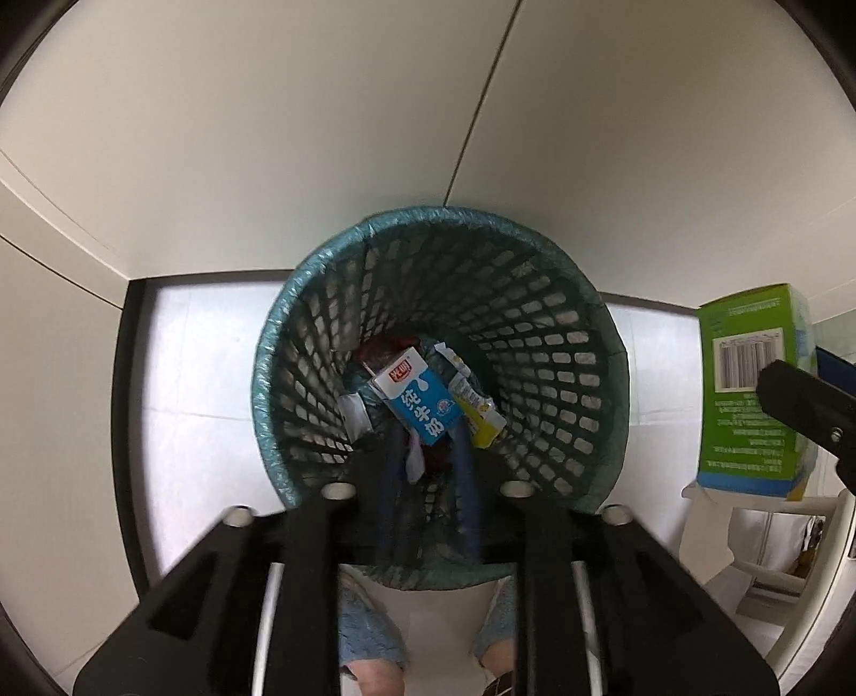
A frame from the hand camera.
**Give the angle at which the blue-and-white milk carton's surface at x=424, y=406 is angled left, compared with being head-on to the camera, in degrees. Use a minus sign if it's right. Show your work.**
Normal (right, down, forward): x=0.33, y=-0.12, z=-0.94
Result: -19

